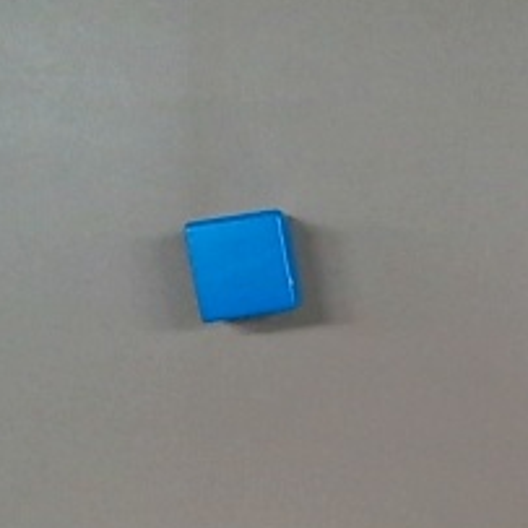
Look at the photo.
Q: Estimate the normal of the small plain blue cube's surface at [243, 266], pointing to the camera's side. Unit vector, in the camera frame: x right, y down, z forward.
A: [-0.12, 0.03, -0.99]
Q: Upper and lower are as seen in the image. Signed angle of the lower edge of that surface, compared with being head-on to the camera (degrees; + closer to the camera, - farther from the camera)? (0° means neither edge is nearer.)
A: -2
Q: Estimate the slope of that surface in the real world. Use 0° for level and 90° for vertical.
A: 2 deg
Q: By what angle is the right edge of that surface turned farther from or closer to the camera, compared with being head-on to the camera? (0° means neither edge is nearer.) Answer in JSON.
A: {"direction": "closer", "degrees": 8}
